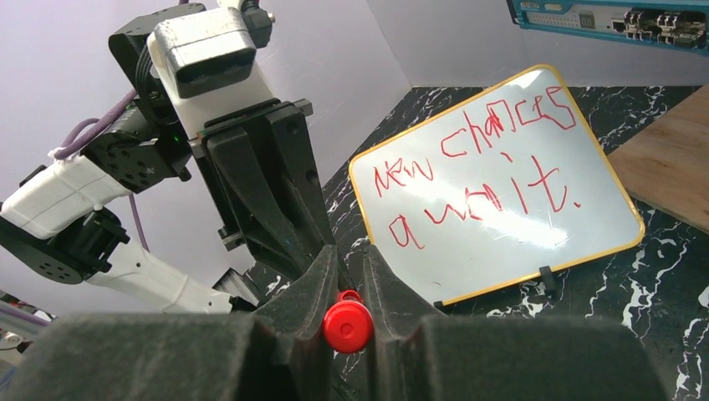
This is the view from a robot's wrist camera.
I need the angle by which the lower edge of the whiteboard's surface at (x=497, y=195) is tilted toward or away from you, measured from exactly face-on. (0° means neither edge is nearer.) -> Toward by 10°.
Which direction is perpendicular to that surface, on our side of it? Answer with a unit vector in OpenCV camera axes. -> x=-0.45, y=-0.17, z=-0.88
